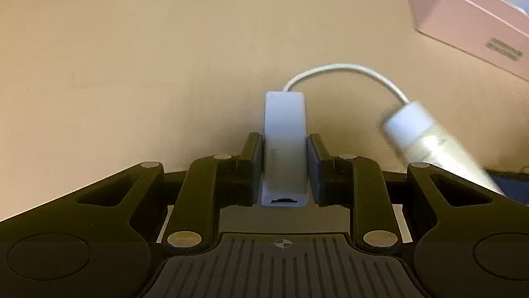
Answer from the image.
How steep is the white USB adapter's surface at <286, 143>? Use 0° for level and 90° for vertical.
14 degrees
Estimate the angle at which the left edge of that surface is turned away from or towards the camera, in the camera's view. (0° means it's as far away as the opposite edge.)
Towards by 4 degrees
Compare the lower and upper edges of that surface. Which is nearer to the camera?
Lower
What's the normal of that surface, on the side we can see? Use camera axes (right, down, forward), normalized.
[0.01, -0.46, -0.89]
